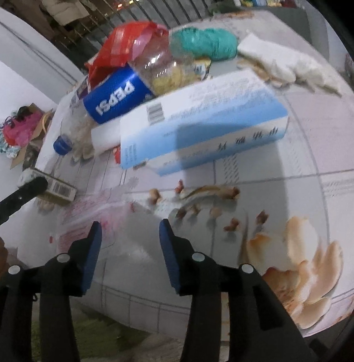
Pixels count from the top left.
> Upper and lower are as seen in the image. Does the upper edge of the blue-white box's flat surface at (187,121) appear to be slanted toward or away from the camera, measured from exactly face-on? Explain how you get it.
Normal (right, down, forward): [-0.31, -0.33, -0.89]
Result: Away
